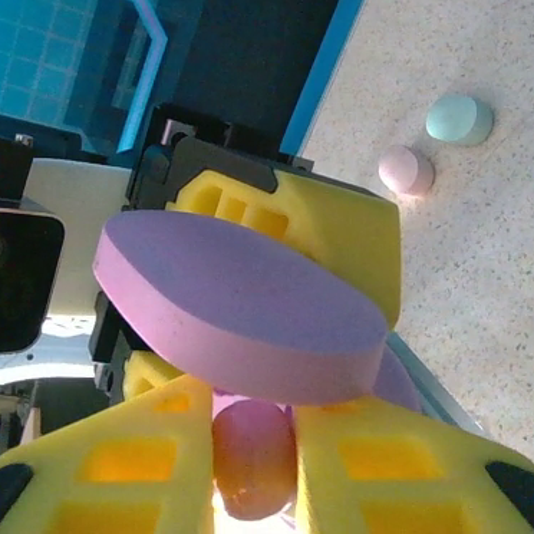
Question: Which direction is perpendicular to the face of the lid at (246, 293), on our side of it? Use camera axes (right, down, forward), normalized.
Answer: (0.26, -0.89, -0.37)

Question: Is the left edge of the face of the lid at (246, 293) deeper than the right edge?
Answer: no

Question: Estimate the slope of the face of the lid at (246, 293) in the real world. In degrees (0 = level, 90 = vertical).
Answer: 84 degrees

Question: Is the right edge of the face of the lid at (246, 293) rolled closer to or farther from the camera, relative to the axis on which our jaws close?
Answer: farther

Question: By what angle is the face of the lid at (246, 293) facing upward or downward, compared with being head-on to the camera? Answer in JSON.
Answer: {"direction": "up", "degrees": 64}

